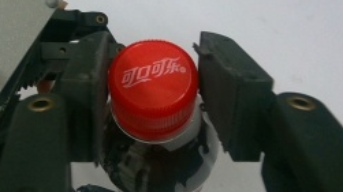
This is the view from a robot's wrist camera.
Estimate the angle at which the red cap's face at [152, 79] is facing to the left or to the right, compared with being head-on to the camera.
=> right by 2 deg
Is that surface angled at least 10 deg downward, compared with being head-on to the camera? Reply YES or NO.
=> NO
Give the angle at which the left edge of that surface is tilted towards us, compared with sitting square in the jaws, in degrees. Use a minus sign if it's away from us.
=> -3
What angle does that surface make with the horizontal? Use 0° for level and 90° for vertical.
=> 10 deg
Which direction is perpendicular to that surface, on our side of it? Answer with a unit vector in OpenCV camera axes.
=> (0.08, -0.50, -0.86)
